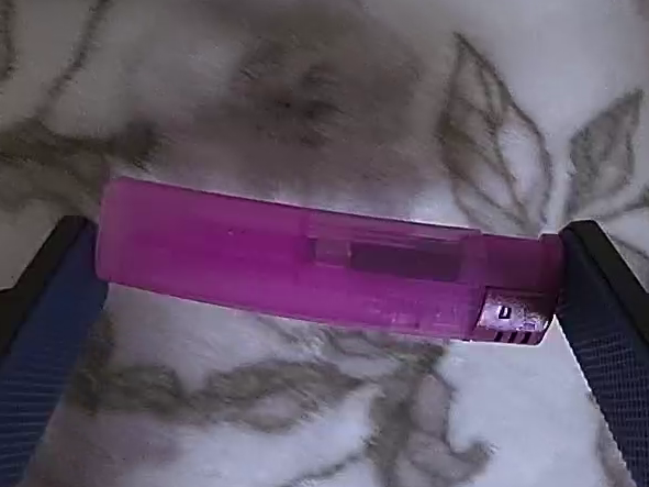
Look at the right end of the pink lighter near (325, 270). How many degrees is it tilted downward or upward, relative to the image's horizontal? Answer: 9° downward.
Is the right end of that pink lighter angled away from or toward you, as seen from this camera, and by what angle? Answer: 2° away from me.
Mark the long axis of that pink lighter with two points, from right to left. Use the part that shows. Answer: (558, 296) and (95, 226)
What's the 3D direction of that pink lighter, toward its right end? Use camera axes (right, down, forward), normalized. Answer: (0.99, 0.15, 0.02)
